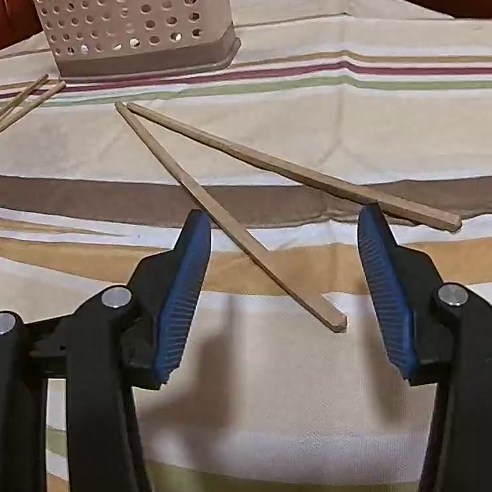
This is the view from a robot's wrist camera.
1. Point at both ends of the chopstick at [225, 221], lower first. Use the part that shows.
[343, 331] and [116, 103]
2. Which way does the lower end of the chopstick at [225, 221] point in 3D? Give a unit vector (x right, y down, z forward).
(0.56, 0.56, -0.61)
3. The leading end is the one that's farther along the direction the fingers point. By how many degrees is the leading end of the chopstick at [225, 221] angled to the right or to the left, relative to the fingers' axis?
39 degrees left.
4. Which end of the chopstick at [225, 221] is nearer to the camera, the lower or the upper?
Lower.
